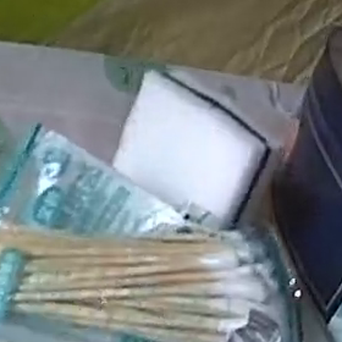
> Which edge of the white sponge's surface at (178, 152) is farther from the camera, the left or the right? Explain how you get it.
Normal (right, down, forward): [-0.53, 0.06, -0.85]
Result: left
